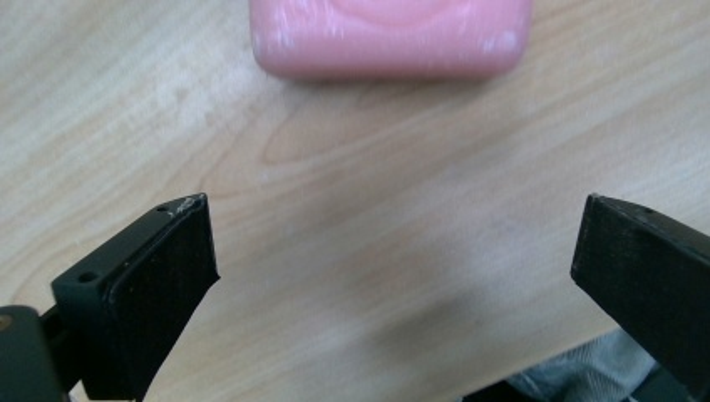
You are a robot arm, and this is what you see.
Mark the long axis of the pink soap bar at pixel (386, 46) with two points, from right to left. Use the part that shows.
(526, 47) and (252, 46)
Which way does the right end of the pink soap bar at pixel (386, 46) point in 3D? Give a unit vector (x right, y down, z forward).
(1.00, 0.01, -0.02)
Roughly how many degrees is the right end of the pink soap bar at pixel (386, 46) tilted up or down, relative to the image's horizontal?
0 deg
